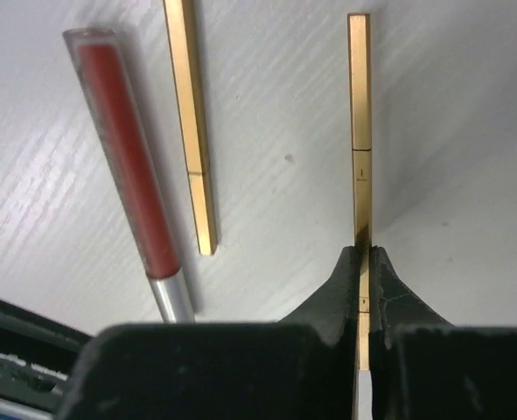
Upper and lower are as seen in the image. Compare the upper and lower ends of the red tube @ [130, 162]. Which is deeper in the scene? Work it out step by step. Ends: lower [168, 277]; upper [86, 29]
Axis, upper to lower (right, down, forward): (0.11, 0.83, 0.54)
Result: lower
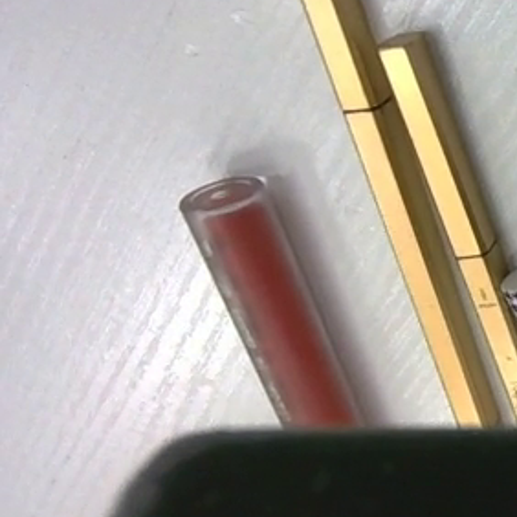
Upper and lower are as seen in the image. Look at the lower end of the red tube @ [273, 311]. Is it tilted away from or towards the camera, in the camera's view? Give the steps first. Ends: lower [328, 437]; upper [217, 181]
Axis, upper to lower (right, down, forward): (0.33, 0.86, 0.38)
Result: away
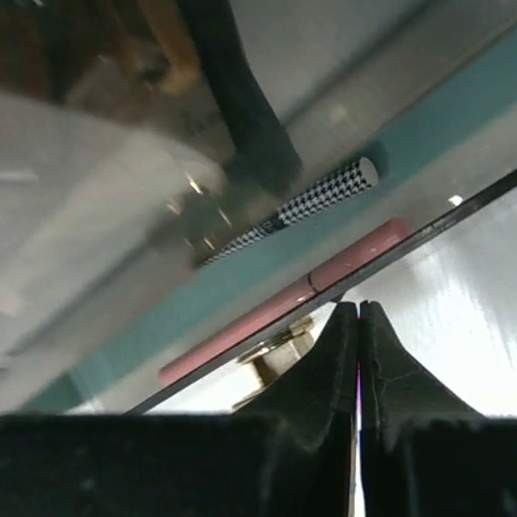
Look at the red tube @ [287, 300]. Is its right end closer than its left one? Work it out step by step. Ends: right [405, 224]; left [160, 381]
Axis, left to right (right, down, forward): (0.65, -0.47, -0.60)
Result: yes
